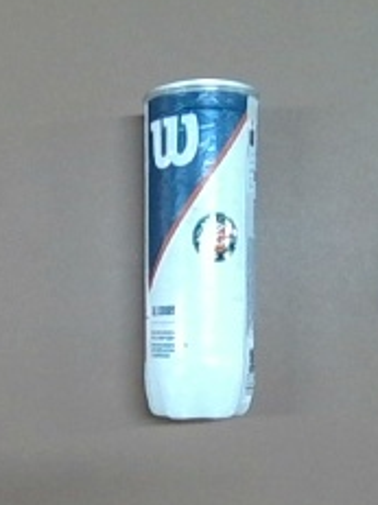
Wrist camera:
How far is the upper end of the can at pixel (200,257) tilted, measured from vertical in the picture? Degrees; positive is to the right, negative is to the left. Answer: 0
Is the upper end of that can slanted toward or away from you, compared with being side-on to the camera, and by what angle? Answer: Away from me by 6 deg
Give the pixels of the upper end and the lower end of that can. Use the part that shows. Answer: (201,79) and (200,418)
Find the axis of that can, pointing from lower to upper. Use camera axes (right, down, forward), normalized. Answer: (-0.01, -0.99, 0.10)
